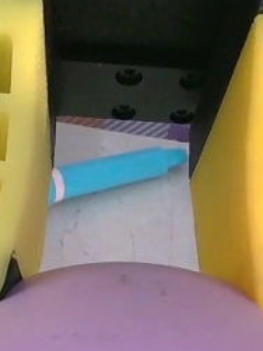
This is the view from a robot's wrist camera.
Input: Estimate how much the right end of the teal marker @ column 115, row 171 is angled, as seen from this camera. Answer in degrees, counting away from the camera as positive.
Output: 34
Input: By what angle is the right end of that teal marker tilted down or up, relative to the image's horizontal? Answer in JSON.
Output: {"direction": "up", "degrees": 13}
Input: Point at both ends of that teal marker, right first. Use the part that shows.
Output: column 187, row 154 and column 45, row 188
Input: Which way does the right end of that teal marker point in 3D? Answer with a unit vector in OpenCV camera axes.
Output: (0.79, -0.19, 0.58)
